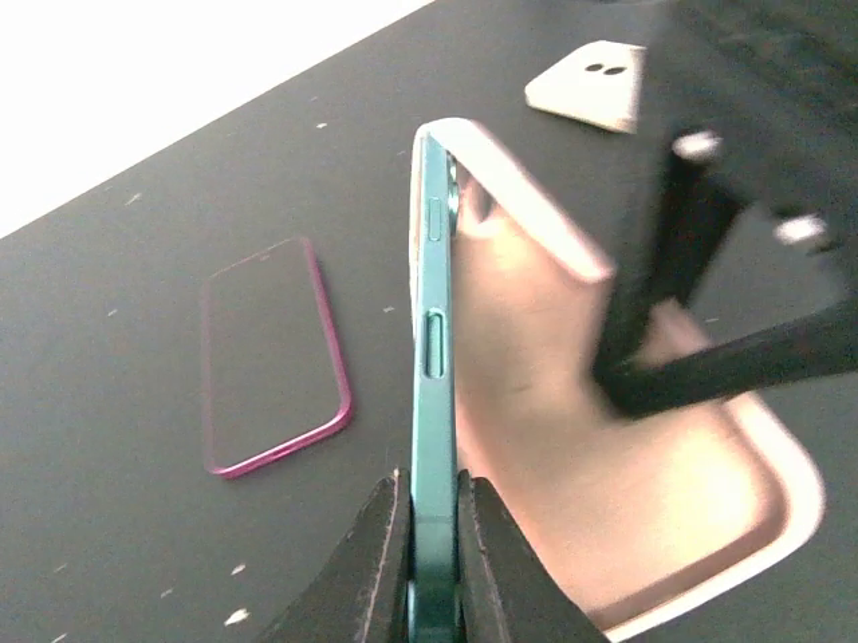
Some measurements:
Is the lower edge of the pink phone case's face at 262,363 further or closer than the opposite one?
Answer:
Closer
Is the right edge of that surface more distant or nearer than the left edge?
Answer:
Nearer
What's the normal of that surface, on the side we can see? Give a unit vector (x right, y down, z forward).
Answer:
x=-0.28, y=-0.62, z=-0.73
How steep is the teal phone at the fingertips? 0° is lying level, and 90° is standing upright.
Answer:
0°
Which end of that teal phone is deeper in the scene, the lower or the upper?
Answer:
Upper
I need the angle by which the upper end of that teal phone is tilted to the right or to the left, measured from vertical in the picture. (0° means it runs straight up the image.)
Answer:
0°
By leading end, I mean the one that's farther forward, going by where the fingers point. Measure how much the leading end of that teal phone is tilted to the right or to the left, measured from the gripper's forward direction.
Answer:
0°
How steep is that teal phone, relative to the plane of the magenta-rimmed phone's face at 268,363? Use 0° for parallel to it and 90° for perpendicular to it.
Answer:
2°
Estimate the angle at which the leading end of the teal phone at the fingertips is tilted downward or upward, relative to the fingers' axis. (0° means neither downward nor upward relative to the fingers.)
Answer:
23° up
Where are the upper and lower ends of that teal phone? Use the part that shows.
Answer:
435,133 and 434,642
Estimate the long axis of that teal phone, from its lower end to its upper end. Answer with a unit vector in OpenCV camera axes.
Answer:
x=0.01, y=-0.74, z=0.67
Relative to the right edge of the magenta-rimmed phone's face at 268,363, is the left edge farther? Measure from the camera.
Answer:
Yes
